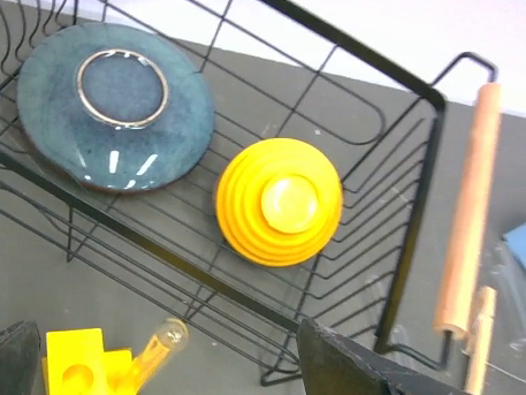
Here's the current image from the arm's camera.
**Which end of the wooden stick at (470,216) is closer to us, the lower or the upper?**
Lower.

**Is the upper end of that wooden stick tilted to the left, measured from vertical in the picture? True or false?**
False.

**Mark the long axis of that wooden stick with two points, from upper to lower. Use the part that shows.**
(493,83) and (449,337)

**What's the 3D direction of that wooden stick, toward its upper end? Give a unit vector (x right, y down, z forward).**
x=0.32, y=-0.68, z=0.66

